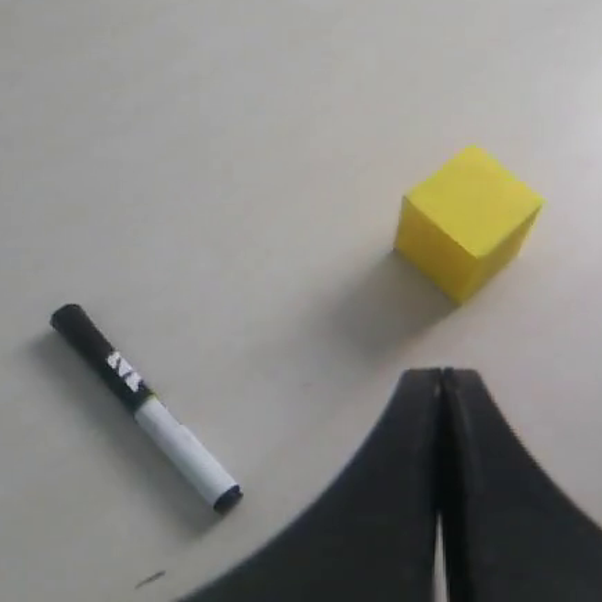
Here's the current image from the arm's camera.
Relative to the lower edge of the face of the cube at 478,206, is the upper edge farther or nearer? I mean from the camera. Farther
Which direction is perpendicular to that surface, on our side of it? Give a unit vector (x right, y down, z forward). (-0.06, -0.43, -0.90)
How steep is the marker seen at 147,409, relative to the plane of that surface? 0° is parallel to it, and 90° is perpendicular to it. 4°
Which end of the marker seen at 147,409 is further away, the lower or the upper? Upper
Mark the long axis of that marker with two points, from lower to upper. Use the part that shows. 233,507 and 59,309
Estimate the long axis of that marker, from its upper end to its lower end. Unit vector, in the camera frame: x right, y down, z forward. (0.66, 0.68, -0.30)
